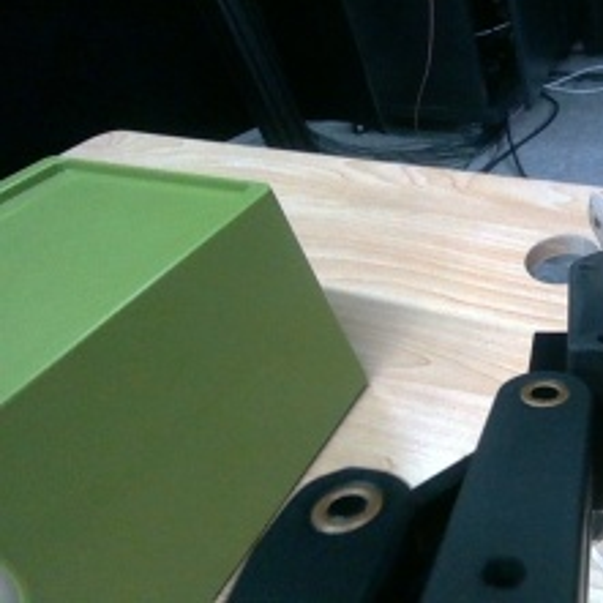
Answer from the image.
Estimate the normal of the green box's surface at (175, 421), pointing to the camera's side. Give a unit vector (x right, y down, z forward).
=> (0.74, 0.16, -0.66)
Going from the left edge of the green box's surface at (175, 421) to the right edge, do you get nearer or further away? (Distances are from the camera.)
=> Further away.
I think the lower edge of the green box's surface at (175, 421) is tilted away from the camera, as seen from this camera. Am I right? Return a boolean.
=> True
